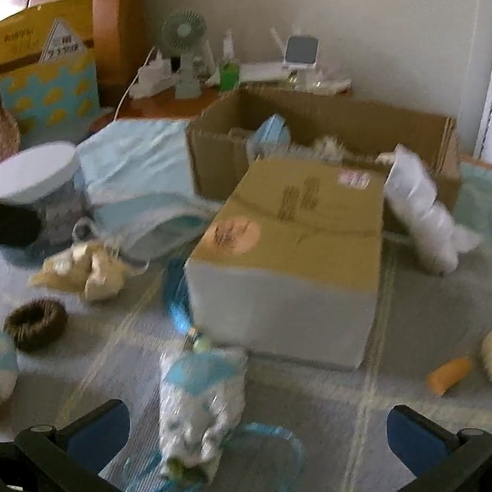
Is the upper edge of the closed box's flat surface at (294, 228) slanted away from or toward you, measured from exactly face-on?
Away.

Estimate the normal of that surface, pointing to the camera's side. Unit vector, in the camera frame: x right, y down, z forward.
[-0.04, -0.79, -0.61]

